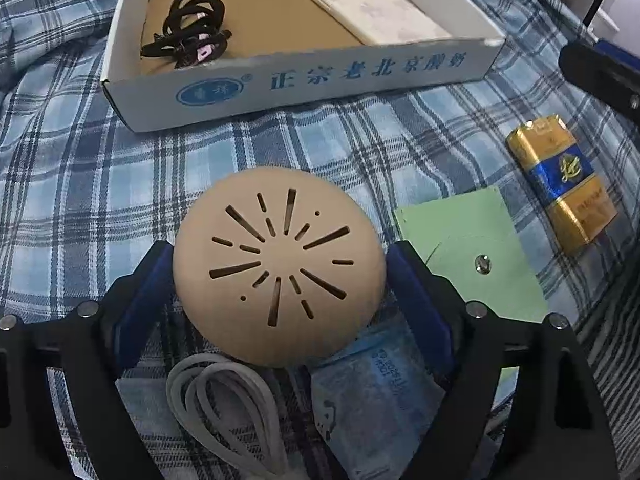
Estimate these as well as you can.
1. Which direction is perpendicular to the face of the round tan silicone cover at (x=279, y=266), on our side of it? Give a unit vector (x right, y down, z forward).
[0.11, -0.33, -0.94]
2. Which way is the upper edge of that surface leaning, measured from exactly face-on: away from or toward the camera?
away from the camera
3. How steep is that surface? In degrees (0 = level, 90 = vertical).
1°
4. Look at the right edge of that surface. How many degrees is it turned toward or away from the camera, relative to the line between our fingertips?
0°
